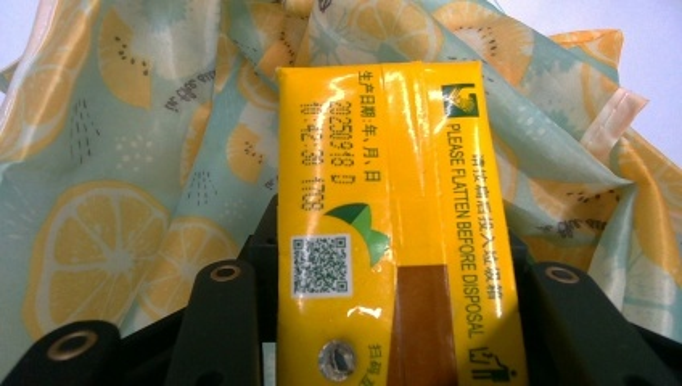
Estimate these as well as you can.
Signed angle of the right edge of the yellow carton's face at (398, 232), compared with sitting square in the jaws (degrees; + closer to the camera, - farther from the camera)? 0
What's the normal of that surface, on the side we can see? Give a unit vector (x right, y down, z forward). [0.01, -0.22, -0.98]
